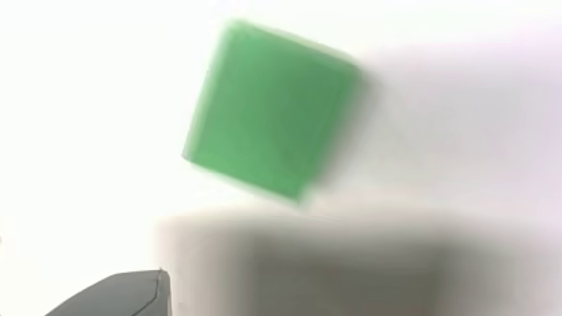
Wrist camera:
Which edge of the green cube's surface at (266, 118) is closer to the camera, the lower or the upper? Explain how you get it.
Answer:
Normal (right, down, forward): [0.01, 0.23, -0.97]
Result: The upper edge.
